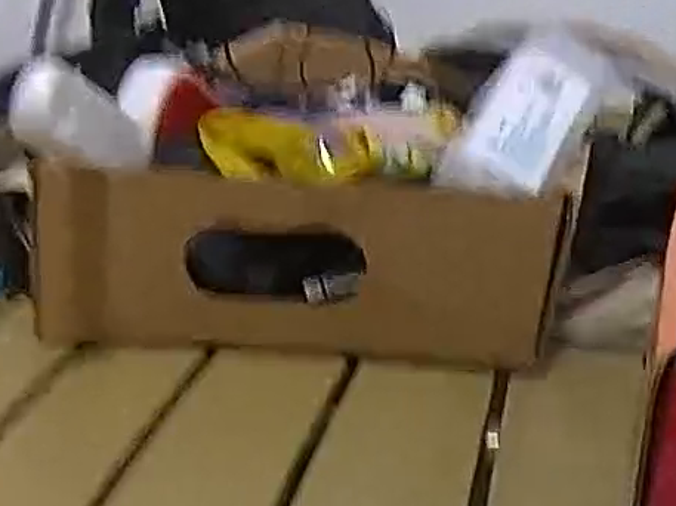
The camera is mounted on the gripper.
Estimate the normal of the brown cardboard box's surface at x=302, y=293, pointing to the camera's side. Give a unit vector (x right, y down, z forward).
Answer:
[-0.19, 0.30, -0.93]
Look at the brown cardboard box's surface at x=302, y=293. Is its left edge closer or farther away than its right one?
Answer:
Farther away
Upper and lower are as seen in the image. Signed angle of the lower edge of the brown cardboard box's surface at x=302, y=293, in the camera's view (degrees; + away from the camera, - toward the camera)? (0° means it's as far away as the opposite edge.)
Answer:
20
